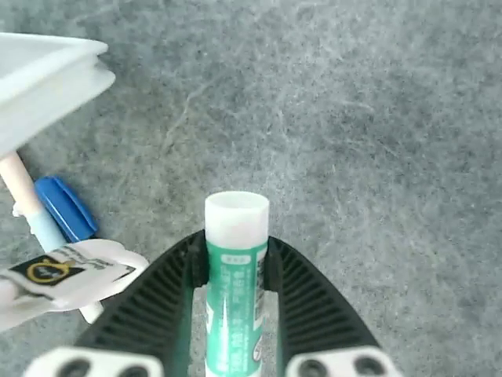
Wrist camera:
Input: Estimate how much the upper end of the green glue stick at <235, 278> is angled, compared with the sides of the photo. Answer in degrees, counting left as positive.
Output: -1
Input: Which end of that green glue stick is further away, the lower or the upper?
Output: Lower
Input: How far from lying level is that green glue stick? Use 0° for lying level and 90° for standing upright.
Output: 3 deg
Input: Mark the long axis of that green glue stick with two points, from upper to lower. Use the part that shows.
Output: <237, 191> and <234, 376>
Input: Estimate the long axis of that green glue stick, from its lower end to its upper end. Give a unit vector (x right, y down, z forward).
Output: [0.02, -0.98, -0.19]
